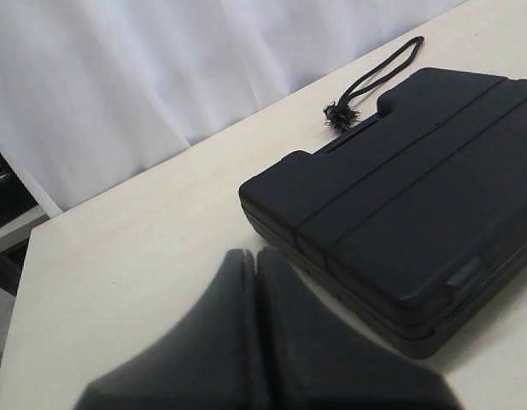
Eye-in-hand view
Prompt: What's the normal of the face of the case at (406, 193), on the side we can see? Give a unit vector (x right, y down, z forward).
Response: [-0.34, -0.74, -0.58]

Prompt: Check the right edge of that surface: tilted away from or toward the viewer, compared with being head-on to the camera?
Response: toward the viewer

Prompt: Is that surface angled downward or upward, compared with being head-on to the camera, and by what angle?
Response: 50 deg upward

